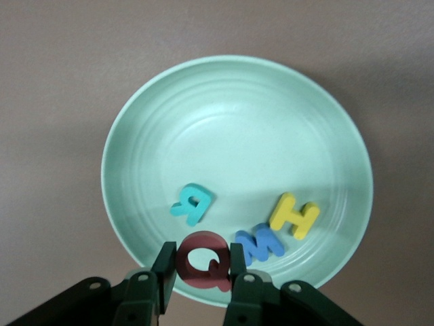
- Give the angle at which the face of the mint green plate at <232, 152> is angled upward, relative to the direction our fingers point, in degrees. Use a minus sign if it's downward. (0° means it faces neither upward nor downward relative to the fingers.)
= -13
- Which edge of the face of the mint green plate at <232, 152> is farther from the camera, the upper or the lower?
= The lower edge
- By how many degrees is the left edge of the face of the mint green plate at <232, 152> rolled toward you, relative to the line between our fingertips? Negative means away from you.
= -9
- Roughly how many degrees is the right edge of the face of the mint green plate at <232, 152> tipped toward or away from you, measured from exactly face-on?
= 7° toward me
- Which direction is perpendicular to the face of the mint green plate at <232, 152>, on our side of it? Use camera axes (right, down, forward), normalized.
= [-0.17, 0.30, -0.94]
